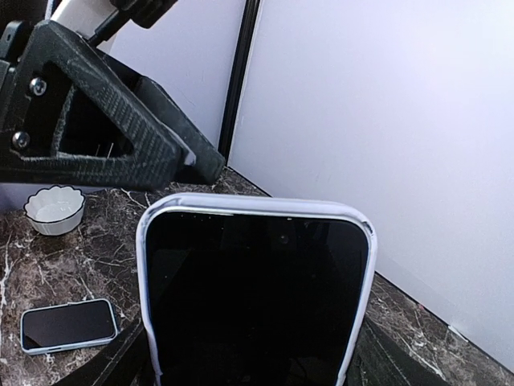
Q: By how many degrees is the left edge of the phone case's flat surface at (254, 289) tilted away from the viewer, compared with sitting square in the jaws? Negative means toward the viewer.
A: 0
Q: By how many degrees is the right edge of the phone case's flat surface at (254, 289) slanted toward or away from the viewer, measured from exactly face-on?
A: 0°
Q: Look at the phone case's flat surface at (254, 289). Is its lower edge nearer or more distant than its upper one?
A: More distant
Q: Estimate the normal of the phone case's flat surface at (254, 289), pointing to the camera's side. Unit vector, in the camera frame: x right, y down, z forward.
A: x=0.02, y=0.12, z=-0.99
